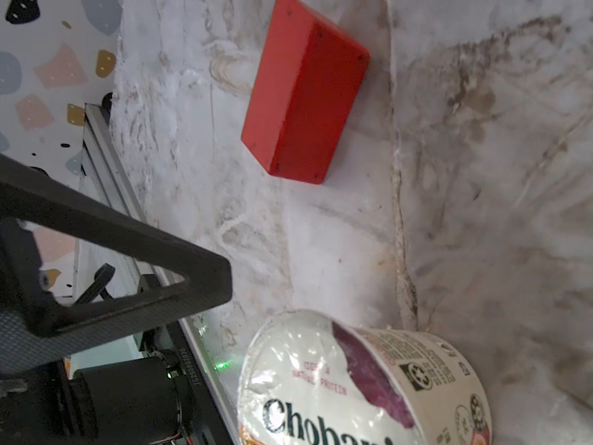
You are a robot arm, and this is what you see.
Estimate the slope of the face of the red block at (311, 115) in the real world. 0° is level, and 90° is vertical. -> 88°.
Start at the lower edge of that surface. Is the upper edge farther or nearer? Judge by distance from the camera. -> Nearer.
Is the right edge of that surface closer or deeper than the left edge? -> Deeper.
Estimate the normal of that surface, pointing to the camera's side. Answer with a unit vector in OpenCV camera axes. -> x=0.42, y=0.56, z=-0.71
